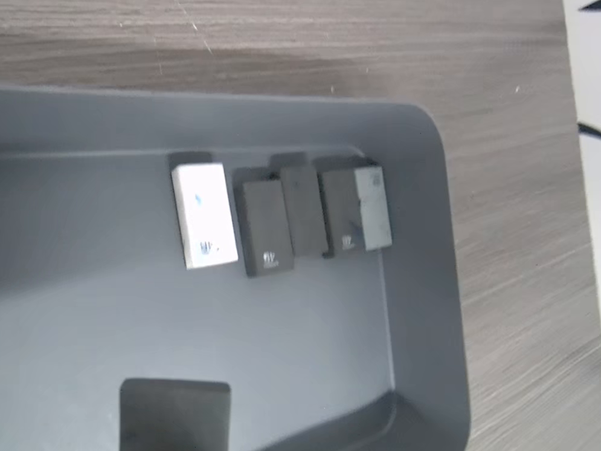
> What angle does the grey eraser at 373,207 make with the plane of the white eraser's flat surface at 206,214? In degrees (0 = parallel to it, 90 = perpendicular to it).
2 deg
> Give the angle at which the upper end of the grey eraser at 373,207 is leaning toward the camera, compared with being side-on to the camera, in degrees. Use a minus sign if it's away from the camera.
1
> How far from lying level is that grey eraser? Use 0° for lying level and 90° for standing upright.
1 deg
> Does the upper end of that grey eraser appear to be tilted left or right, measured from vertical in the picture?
left
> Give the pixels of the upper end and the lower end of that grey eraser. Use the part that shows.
366,165 and 380,249
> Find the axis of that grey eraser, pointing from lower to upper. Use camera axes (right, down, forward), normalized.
x=-0.21, y=-0.98, z=-0.03
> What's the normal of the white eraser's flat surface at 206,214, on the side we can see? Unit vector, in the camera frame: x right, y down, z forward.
x=0.70, y=-0.16, z=-0.70
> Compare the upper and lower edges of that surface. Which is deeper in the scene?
the upper edge
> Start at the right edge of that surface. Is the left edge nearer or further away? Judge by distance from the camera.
nearer
